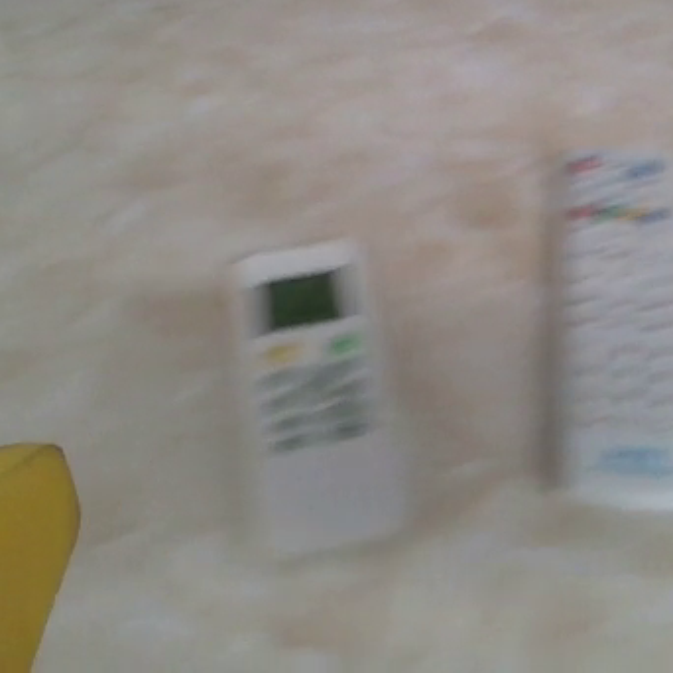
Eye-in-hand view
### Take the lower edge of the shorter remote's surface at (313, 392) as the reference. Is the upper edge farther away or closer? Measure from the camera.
farther away

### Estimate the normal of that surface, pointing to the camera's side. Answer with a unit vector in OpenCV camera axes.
[-0.07, -0.52, -0.85]

